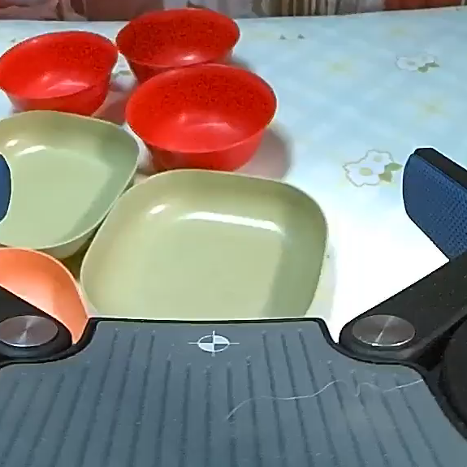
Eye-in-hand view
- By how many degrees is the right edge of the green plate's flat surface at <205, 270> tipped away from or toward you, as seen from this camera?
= toward by 5°
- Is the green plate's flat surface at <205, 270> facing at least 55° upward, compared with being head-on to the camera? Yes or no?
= no
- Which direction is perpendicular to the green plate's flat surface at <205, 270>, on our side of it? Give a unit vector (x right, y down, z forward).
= (-0.04, -0.61, -0.79)
